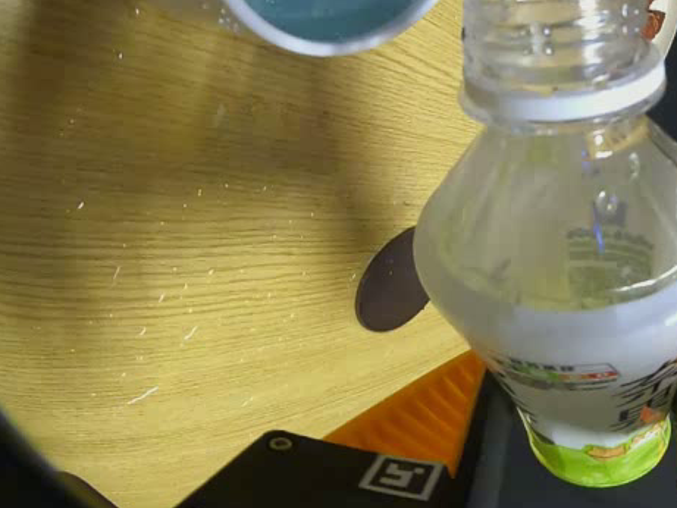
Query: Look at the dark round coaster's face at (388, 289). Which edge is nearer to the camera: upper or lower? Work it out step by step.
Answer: Normal (right, down, forward): x=0.63, y=0.40, z=-0.67
Result: Upper
